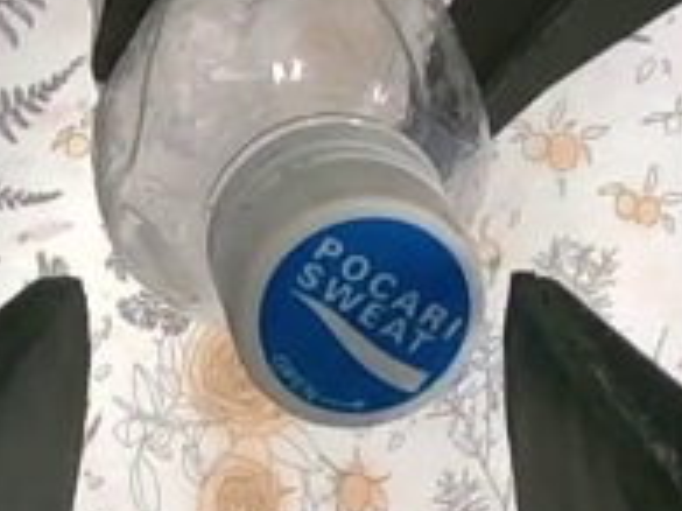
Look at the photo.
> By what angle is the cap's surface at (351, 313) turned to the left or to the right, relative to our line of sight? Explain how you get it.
Normal (right, down, forward): [0.20, 0.38, -0.90]
Result: To the right by 13 degrees.
